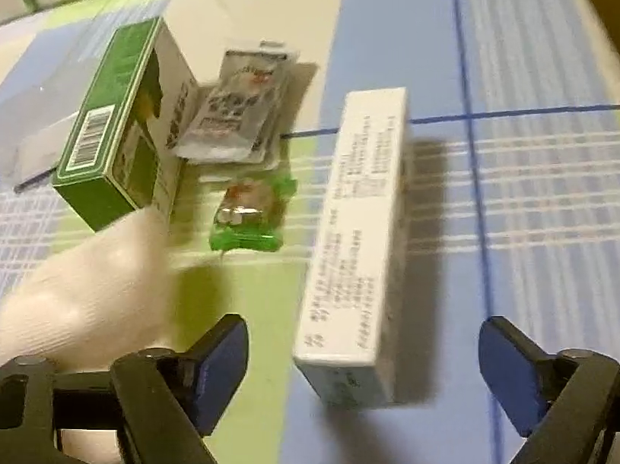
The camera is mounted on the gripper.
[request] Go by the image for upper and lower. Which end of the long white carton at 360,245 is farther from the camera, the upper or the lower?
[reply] upper
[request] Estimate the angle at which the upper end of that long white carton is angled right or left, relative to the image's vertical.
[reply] right by 6 deg
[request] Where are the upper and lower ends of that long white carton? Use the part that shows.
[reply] 378,85 and 342,405
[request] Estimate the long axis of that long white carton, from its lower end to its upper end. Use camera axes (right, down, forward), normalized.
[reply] x=0.14, y=-0.81, z=0.57
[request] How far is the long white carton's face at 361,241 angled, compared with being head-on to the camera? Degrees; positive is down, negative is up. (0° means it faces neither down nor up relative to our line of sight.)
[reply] -37
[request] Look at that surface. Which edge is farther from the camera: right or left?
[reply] left
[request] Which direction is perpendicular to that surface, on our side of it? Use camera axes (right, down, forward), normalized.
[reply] x=-0.28, y=-0.60, z=-0.75
